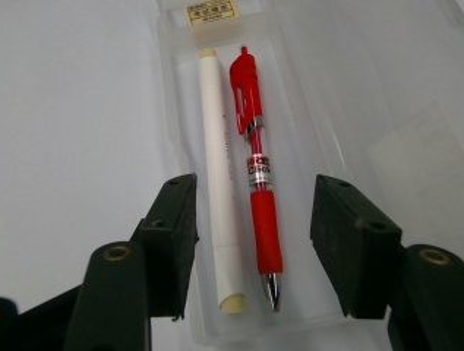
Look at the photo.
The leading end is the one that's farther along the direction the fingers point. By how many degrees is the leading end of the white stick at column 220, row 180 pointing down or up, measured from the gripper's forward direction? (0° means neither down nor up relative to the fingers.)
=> 49° up.
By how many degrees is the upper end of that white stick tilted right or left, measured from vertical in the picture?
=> 6° left.
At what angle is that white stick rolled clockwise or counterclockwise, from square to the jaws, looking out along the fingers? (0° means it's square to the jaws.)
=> 8° counterclockwise.
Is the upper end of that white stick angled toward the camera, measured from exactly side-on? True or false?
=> False.
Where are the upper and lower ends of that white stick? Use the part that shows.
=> column 206, row 49 and column 234, row 314
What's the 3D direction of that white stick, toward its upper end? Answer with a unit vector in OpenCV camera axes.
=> x=-0.11, y=-0.91, z=0.39
